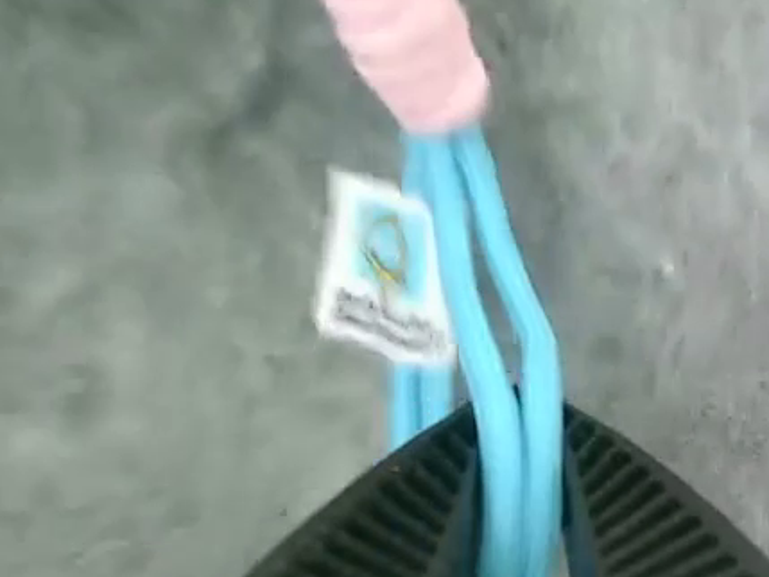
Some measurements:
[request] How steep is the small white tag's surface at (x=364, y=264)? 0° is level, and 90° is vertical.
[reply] 16 degrees.
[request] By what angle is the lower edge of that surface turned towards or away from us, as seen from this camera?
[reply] Towards by 2 degrees.
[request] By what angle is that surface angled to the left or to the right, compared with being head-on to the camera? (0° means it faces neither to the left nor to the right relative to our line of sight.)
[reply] Left by 7 degrees.
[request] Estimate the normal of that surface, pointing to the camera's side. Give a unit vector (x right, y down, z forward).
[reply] (-0.10, 0.00, -1.00)
